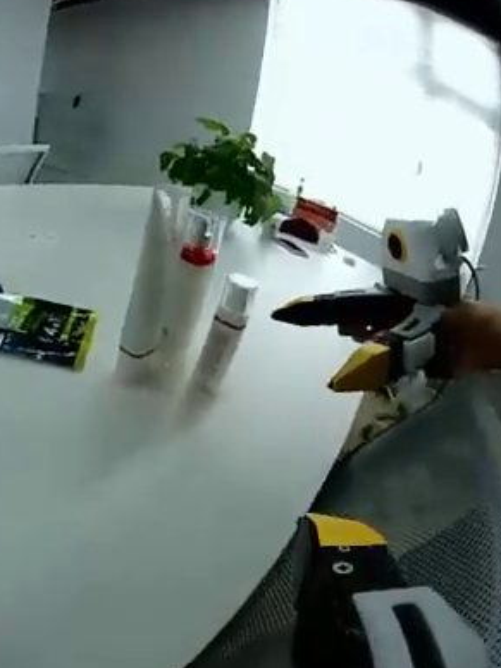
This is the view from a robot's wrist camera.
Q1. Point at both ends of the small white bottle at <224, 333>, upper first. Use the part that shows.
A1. <245, 275> and <201, 391>

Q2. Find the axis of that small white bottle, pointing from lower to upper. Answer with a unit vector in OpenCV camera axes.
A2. x=0.37, y=-0.85, z=-0.37

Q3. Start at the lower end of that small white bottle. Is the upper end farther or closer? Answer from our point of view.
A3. closer

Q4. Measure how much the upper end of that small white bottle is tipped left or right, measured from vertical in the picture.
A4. 21 degrees right

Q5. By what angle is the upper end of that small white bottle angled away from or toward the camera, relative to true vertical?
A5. 2 degrees away from the camera

